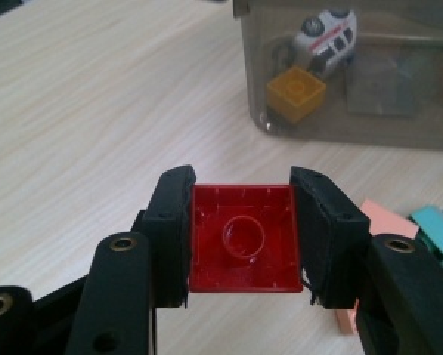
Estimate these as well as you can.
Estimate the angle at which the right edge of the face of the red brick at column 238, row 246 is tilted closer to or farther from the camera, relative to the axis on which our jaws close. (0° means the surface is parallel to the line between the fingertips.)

farther by 1°

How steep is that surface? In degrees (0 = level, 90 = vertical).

7°

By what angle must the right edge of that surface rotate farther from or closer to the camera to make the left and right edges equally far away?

turn it closer to the camera by 6°

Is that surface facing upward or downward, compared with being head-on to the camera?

up

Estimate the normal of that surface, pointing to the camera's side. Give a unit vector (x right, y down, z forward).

[0.05, -0.43, -0.90]

